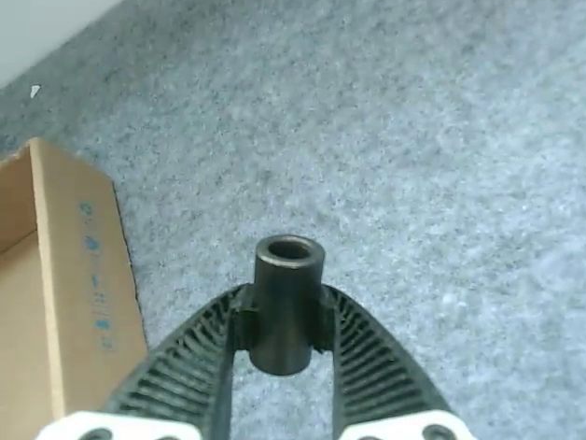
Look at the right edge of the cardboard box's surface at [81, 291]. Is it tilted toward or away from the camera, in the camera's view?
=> away
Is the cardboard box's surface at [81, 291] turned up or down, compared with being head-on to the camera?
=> up
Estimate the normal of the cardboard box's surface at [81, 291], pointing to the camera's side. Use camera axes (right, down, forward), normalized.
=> (0.85, -0.49, -0.22)
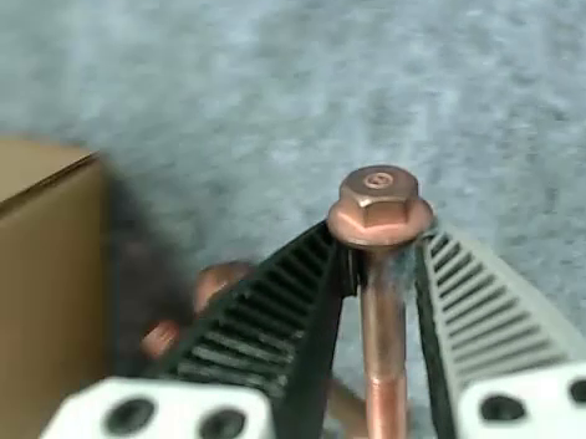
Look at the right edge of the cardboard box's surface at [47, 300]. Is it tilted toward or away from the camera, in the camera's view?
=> away
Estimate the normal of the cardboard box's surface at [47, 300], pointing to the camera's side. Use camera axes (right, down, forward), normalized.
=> (0.97, 0.18, -0.17)
